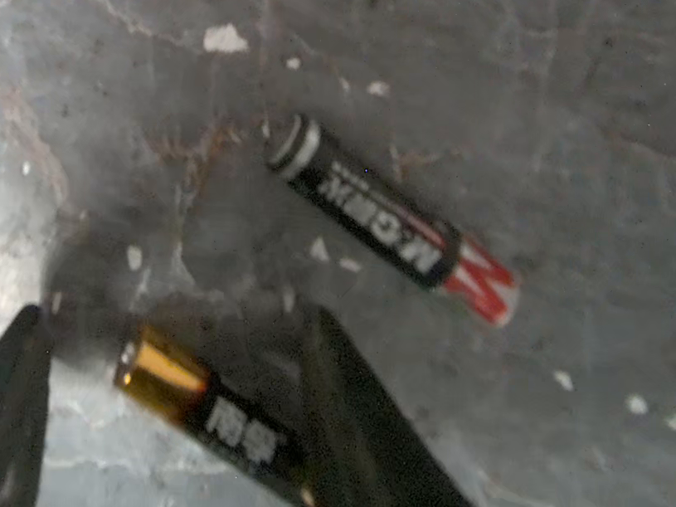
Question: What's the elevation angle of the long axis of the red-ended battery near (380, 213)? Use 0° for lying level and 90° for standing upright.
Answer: 1°

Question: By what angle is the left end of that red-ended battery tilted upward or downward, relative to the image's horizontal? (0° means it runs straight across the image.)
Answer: 38° upward

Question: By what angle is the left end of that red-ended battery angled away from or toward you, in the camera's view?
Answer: 30° toward me

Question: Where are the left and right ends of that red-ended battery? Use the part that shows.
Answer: (272, 131) and (511, 315)

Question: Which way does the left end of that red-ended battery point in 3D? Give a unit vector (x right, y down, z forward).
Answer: (-0.74, -0.49, -0.46)

